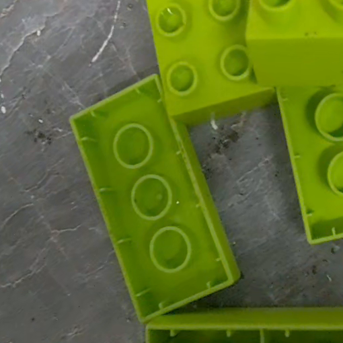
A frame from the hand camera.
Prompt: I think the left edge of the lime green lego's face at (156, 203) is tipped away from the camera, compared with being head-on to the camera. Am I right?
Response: yes

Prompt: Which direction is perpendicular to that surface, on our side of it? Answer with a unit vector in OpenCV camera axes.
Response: [-0.39, -0.04, -0.92]

